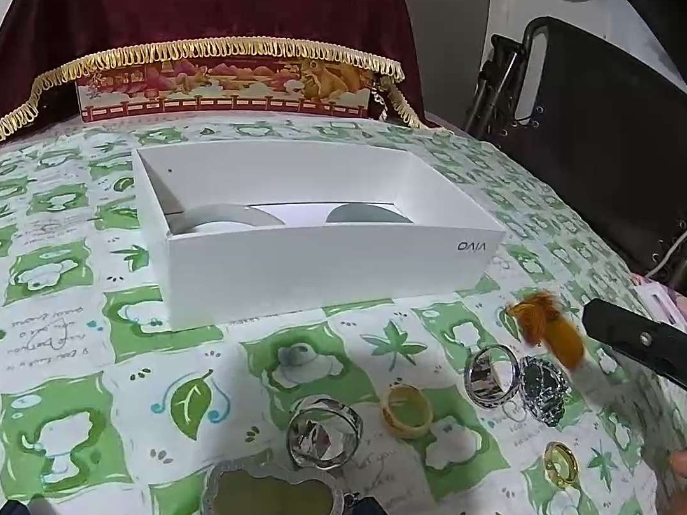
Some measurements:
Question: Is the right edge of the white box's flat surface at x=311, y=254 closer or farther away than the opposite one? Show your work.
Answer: Normal (right, down, forward): x=0.49, y=0.57, z=-0.66
Result: farther away

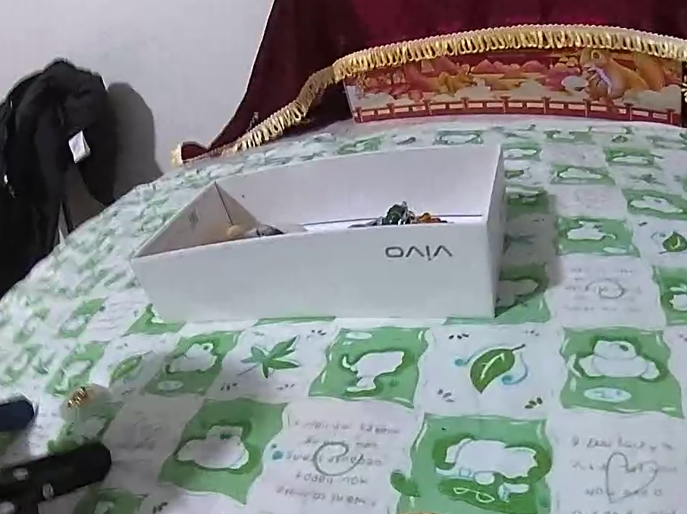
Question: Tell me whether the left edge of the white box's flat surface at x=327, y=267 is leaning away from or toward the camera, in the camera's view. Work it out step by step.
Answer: Normal (right, down, forward): x=-0.32, y=0.53, z=-0.79
Result: away from the camera

